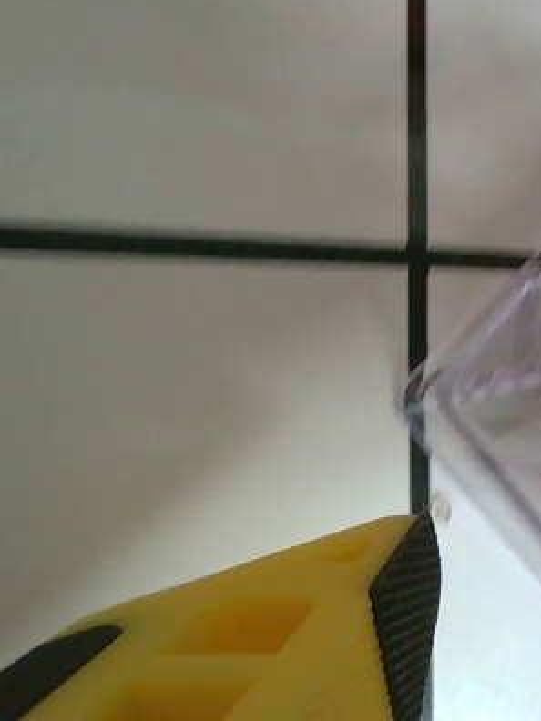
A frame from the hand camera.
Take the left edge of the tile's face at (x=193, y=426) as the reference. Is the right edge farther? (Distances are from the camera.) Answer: yes
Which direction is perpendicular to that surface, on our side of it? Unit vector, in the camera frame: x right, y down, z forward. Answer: (0.26, 0.03, -0.97)
